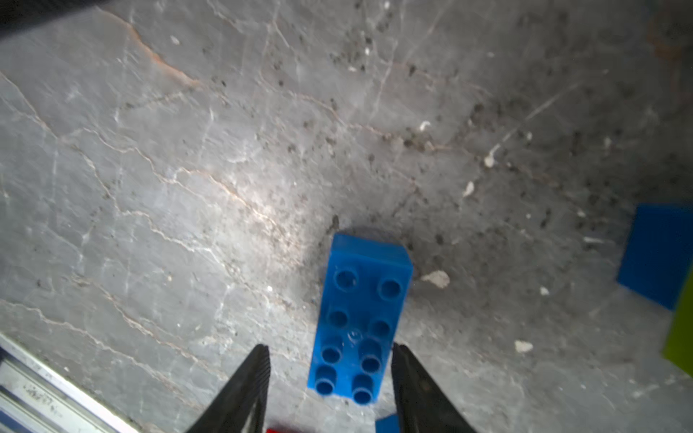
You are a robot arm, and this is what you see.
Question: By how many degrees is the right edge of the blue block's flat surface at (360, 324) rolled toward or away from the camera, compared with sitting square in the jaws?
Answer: 4° toward

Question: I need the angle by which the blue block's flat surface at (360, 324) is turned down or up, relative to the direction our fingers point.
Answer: 11° up

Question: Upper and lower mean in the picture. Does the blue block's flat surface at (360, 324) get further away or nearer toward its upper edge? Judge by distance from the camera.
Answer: nearer

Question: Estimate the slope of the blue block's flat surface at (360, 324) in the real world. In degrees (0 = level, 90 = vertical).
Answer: 2°

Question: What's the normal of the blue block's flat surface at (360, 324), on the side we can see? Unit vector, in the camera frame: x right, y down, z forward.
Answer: [-0.02, 0.27, -0.96]

